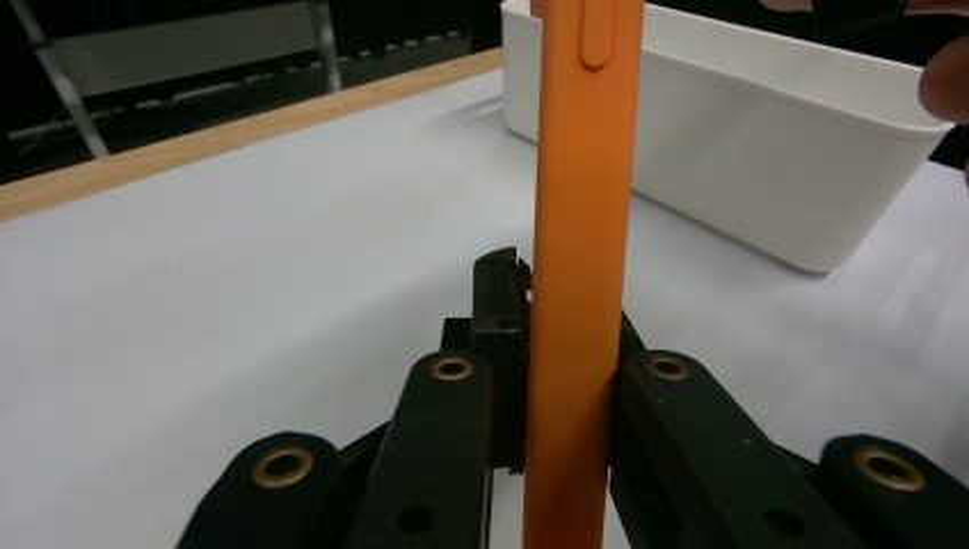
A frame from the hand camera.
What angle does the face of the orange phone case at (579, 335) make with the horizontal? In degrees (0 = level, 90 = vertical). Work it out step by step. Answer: Normal (right, down, forward): x=-0.01, y=0.20, z=-0.98
Up: x=0.03, y=-0.75, z=-0.66
Result: 60 degrees
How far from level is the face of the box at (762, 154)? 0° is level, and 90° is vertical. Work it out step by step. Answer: Normal (right, down, forward): x=-0.70, y=0.50, z=-0.51
Up: x=0.03, y=-0.75, z=-0.66
Result: 87 degrees
